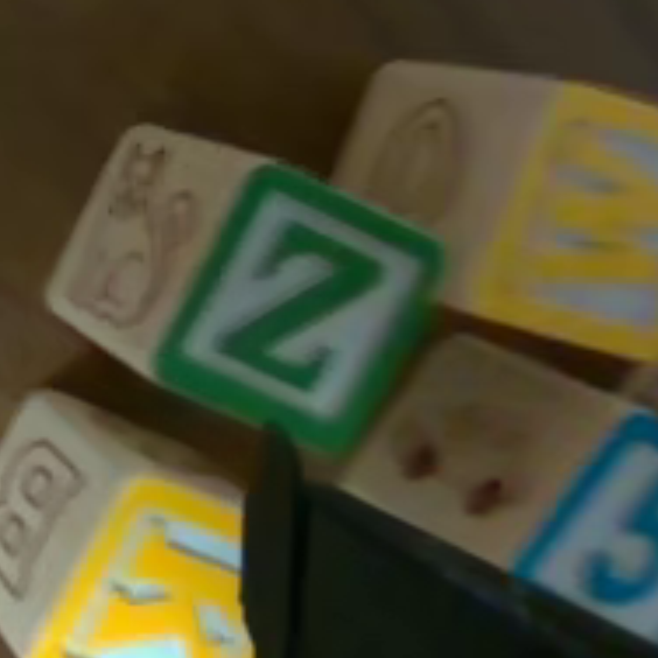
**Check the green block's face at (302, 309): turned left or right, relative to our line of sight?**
Right.

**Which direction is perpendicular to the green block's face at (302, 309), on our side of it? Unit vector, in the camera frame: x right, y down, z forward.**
(0.55, 0.30, -0.78)

